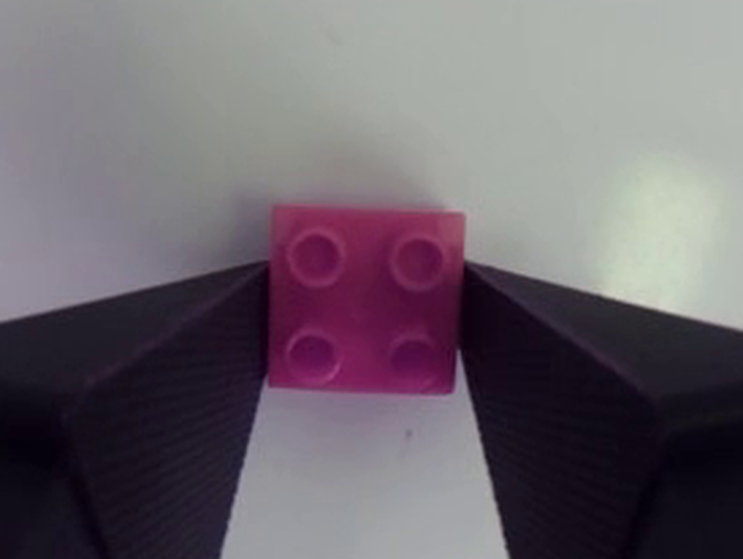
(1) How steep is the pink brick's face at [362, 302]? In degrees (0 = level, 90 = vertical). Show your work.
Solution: Normal (right, down, forward): [-0.02, 0.22, -0.98]
Up: [0.01, 0.16, -0.99]
Result: 4 deg
